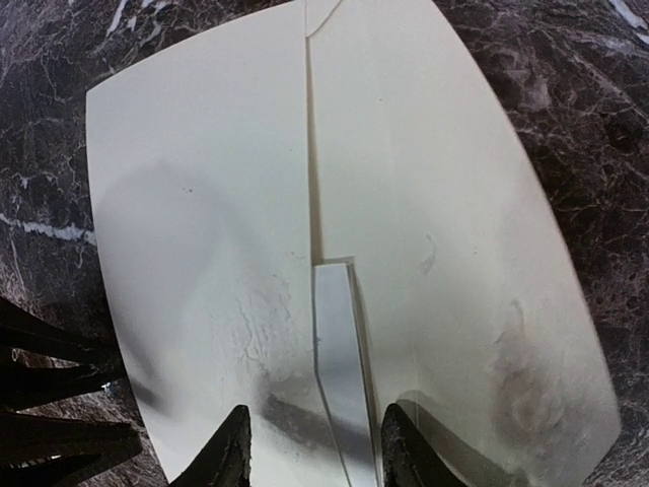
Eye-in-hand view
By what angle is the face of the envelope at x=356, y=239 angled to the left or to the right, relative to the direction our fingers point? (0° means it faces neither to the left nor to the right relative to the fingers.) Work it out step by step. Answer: Normal (right, down, forward): (-0.28, 0.10, -0.95)
Fingers: (-0.02, -0.43, 0.90)
Result: 18° left
